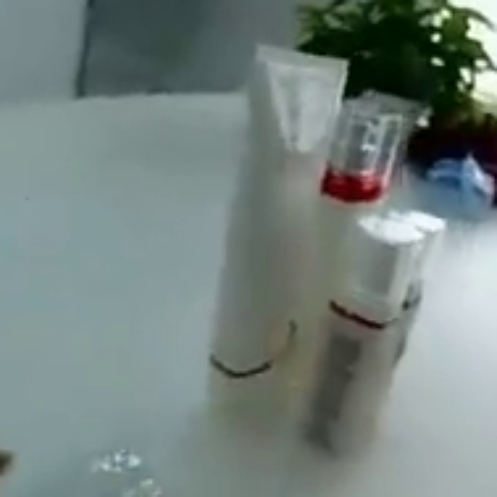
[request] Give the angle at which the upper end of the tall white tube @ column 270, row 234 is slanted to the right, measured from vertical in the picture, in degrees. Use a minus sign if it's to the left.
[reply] 10
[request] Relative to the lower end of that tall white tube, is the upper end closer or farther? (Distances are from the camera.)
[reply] closer
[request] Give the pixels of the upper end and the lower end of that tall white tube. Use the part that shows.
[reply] column 304, row 53 and column 240, row 419
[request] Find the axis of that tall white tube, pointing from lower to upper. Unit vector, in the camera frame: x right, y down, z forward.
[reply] x=0.13, y=-0.91, z=-0.39
